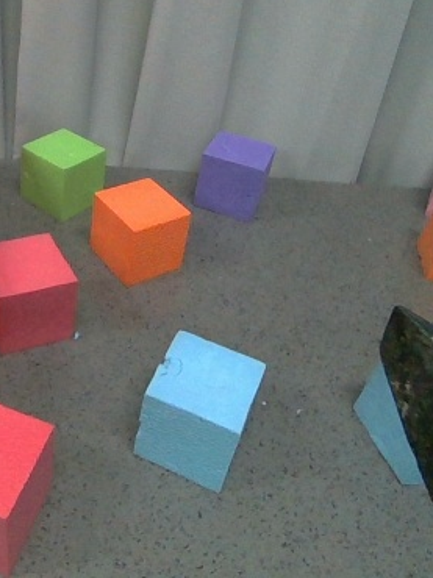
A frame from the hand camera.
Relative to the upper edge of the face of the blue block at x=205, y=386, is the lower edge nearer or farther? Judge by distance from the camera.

Nearer

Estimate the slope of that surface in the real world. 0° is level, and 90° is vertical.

0 degrees

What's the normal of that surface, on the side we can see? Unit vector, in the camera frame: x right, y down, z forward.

x=0.20, y=-0.76, z=-0.62

